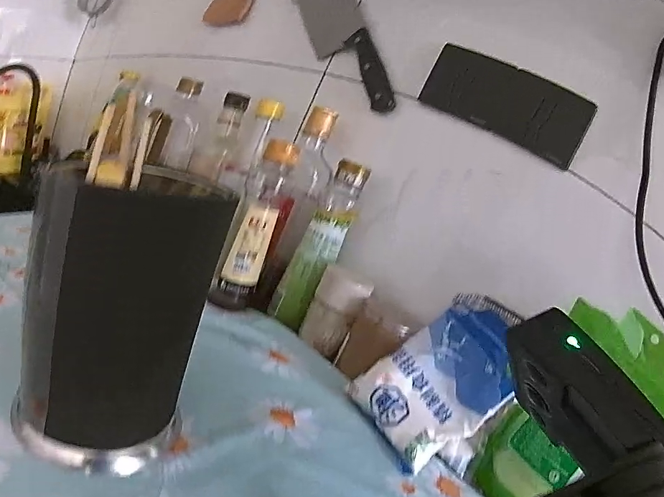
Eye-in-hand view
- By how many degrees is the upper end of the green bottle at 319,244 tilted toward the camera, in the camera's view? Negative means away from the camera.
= 4
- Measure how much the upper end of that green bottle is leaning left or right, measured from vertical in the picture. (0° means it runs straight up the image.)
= right by 27°
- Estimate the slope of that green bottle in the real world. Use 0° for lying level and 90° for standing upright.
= 82°
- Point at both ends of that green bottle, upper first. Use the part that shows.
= 361,165 and 279,324
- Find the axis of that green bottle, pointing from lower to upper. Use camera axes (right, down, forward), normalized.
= (0.45, -0.89, -0.07)
